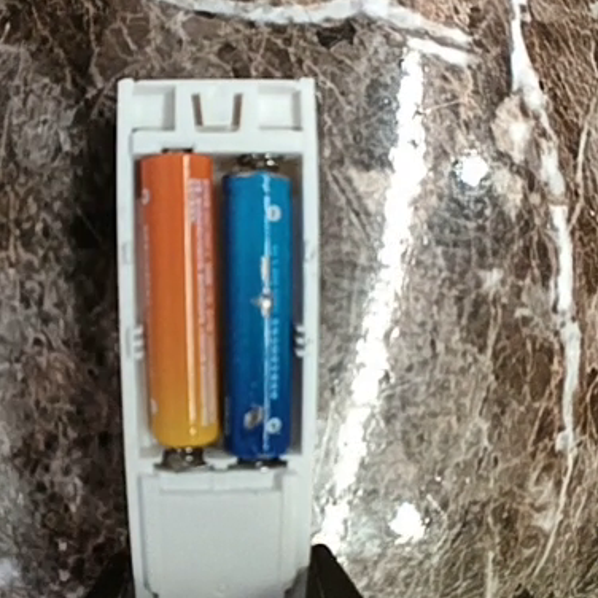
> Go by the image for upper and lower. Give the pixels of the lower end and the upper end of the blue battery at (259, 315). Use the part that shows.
(257, 460) and (259, 169)
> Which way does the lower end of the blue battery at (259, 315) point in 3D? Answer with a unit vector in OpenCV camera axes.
x=-0.01, y=1.00, z=0.05
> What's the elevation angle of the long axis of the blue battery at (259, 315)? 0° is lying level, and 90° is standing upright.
1 deg
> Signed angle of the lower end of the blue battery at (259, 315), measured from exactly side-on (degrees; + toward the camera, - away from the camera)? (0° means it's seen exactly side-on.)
-5
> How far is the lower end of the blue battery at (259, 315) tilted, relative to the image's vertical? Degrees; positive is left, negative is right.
0
